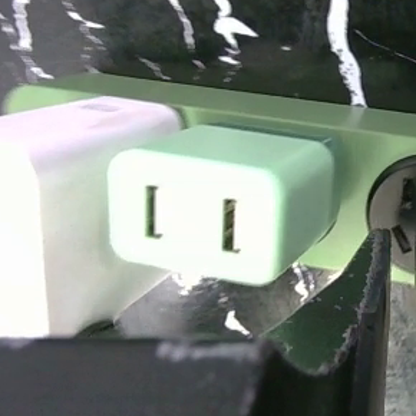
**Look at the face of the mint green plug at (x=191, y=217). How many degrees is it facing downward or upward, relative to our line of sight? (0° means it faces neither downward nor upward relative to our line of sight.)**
17° down

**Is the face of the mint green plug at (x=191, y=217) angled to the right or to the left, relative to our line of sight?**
left

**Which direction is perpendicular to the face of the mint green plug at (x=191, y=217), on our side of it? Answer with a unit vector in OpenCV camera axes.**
(-0.47, 0.24, -0.85)

